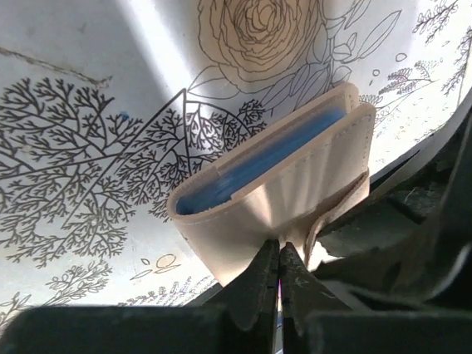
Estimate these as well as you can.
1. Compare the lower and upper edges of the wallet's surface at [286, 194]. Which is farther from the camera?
The lower edge
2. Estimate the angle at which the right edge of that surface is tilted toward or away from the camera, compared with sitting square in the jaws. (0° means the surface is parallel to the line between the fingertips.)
Away from the camera by 35°
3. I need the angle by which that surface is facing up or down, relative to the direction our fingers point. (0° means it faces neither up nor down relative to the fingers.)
0°
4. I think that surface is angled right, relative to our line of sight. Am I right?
Yes
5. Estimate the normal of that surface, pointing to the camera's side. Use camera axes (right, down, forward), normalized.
[0.50, 0.59, -0.64]
